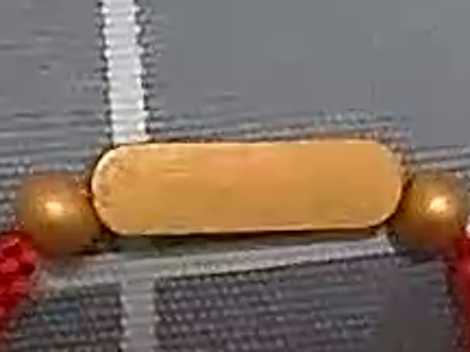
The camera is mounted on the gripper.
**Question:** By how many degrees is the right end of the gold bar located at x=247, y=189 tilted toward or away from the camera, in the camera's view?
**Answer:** away from the camera by 15 degrees

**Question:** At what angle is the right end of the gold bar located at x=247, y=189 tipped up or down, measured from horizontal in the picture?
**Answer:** 0 degrees

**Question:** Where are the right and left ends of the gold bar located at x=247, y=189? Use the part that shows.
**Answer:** x=404, y=188 and x=90, y=190

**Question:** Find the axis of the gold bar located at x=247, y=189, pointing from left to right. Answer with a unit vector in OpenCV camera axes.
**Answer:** x=0.97, y=-0.01, z=0.25

